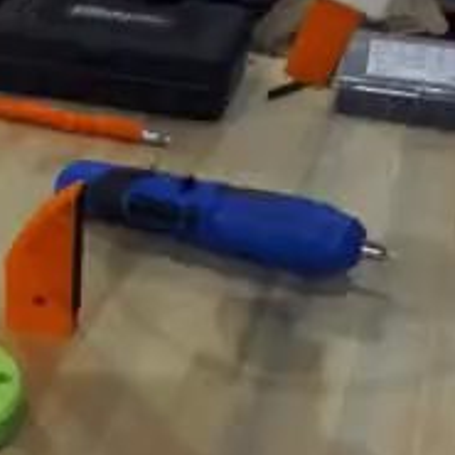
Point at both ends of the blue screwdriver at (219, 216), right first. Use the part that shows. (387, 256) and (57, 178)
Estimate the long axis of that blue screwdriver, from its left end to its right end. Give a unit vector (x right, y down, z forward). (0.94, 0.24, -0.25)
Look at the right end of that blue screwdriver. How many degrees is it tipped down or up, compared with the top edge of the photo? Down by 13 degrees.
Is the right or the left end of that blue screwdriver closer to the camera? Right.
